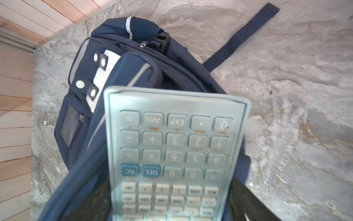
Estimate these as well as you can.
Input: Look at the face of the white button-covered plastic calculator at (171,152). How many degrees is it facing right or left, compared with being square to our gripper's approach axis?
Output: 0 degrees.
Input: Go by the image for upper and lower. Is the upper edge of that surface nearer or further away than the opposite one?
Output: Nearer.
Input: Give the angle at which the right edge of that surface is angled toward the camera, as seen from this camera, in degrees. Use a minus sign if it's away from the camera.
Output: -3
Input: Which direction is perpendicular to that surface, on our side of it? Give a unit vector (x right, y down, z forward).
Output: [0.08, 0.23, -0.97]
